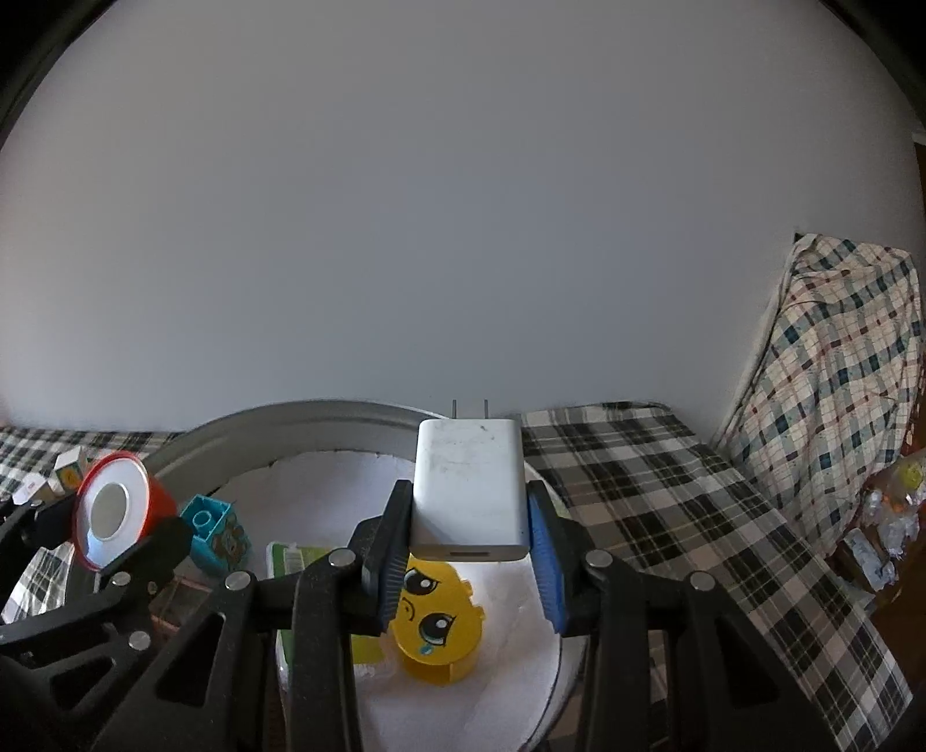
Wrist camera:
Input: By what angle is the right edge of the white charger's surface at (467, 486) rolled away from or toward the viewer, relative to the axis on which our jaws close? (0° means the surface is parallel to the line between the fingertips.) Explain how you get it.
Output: Normal (right, down, forward): x=-0.09, y=-0.67, z=-0.74
Line between the fingertips: x=1.00, y=0.00, z=-0.01
Result: toward the viewer by 5°
